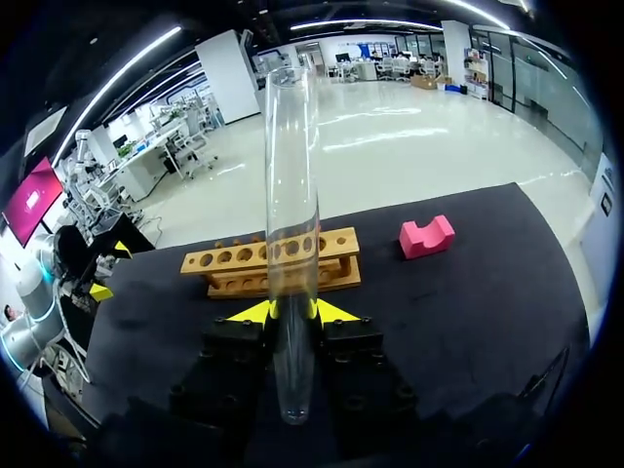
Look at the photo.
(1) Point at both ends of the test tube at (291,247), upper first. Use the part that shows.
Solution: (291,67) and (295,424)
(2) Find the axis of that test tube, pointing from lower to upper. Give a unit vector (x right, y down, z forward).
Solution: x=-0.02, y=-1.00, z=0.06
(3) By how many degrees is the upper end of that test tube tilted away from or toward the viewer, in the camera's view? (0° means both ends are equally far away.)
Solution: 0°
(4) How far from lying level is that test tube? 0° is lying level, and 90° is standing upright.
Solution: 38°
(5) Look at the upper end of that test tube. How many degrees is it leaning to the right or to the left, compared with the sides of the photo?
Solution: left by 1°
